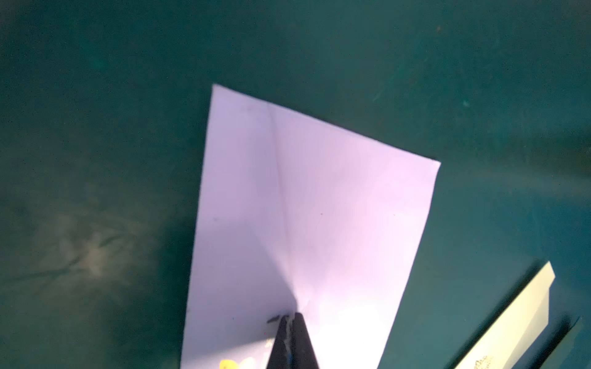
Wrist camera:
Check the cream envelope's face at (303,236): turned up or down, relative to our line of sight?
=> Down.
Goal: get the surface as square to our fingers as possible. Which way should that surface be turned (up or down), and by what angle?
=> Turn it 11 degrees down.
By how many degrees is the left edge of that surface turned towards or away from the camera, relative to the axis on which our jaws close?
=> 21 degrees towards.
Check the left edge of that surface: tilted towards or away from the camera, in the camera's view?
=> Towards.
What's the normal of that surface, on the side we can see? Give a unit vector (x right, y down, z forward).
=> [0.37, 0.21, -0.91]
